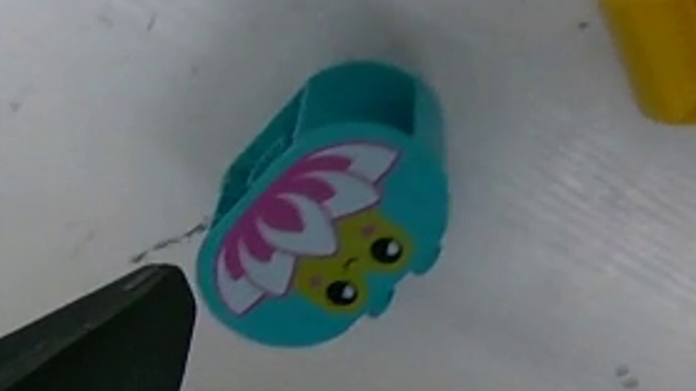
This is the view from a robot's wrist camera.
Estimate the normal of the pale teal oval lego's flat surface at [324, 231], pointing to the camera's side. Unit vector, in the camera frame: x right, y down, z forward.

(-0.05, 0.52, -0.85)

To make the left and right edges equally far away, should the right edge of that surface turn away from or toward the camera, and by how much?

Turn it away from the camera by 4 degrees.

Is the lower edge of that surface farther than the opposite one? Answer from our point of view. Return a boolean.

True

